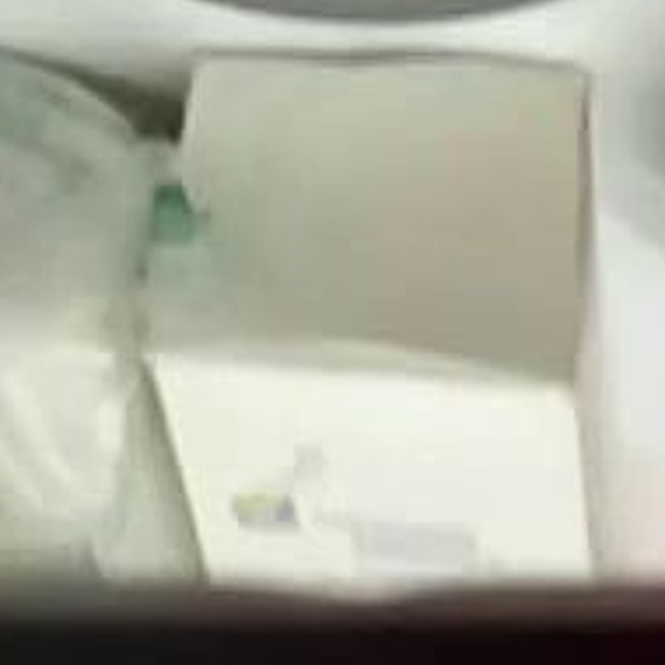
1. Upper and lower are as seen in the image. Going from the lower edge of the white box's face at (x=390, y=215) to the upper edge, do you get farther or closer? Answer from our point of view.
Farther.
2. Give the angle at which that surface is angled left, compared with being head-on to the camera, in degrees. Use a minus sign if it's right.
3
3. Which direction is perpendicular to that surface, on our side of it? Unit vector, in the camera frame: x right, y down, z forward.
(-0.05, -0.57, -0.82)
